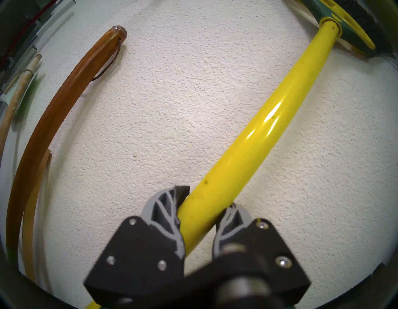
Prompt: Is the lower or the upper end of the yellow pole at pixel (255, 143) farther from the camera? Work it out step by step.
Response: Ends: upper (332, 21); lower (175, 244)
Axis, lower to upper (right, down, forward): x=0.63, y=-0.76, z=0.13
Result: The upper end.

